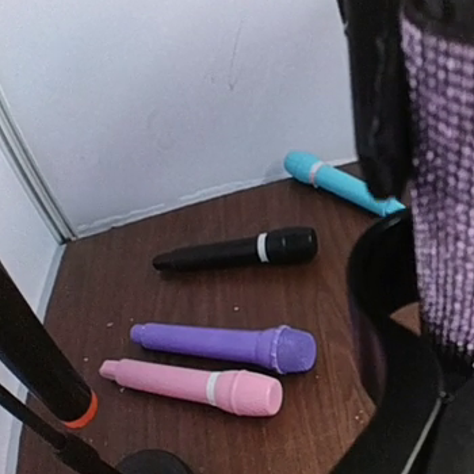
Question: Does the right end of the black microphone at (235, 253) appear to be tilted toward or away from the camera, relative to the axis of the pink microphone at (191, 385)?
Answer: Away.

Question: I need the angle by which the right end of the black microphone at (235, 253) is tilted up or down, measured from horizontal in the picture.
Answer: 7° up.

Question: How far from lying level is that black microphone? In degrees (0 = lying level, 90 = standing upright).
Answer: 3°.

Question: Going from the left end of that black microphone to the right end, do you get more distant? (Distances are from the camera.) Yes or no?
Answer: No.

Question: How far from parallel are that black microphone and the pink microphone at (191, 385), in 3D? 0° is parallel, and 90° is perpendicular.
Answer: 10°.

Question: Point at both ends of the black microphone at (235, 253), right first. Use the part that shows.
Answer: (317, 243) and (153, 263)

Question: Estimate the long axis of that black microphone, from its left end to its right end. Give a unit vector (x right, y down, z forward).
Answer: x=0.91, y=-0.12, z=-0.40

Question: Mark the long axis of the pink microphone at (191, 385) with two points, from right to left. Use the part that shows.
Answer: (282, 400) and (100, 367)

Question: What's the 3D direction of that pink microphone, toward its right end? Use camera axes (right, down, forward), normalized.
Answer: x=0.85, y=0.00, z=-0.53

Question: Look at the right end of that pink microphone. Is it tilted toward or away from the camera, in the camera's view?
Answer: Toward.

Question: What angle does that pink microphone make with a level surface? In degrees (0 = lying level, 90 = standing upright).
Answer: 4°.

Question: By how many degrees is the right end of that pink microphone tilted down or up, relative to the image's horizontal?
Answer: 10° down.

